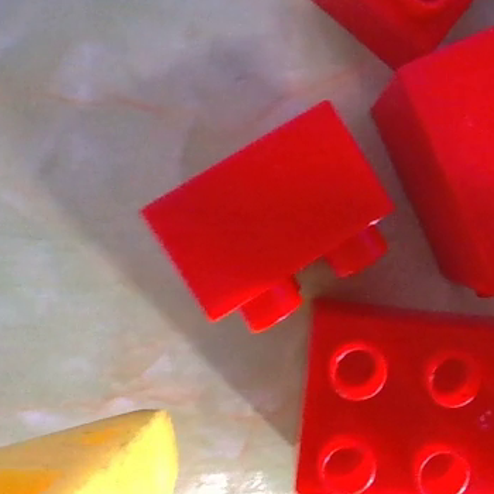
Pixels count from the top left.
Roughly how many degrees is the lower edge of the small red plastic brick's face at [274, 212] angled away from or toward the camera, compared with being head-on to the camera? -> 1 degree away from the camera
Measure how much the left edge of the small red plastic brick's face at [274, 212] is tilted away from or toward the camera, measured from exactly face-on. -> 3 degrees away from the camera
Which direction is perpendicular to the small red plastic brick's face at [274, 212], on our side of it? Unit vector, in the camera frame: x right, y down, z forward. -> (-0.10, 0.08, -0.99)
